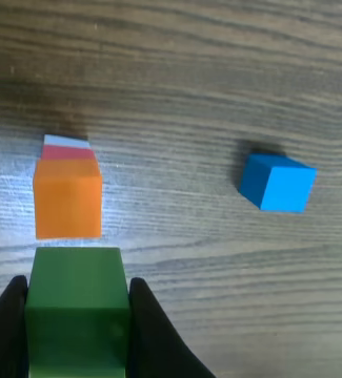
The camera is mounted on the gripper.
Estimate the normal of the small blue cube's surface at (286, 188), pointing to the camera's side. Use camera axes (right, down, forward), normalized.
x=0.29, y=0.33, z=-0.90
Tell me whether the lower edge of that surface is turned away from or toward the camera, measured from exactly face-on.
Away.
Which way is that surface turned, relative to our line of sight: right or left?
Right.
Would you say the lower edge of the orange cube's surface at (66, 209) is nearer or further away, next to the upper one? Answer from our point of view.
Further away.
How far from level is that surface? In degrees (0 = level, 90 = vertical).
5 degrees.
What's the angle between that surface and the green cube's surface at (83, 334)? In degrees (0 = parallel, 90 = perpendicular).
2 degrees.
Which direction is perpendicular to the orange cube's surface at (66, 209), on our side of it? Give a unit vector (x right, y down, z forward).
x=0.27, y=0.26, z=-0.92
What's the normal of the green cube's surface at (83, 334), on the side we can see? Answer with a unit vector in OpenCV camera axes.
x=0.27, y=0.22, z=-0.94
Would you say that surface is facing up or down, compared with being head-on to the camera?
Down.
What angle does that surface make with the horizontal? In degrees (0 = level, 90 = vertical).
7 degrees.
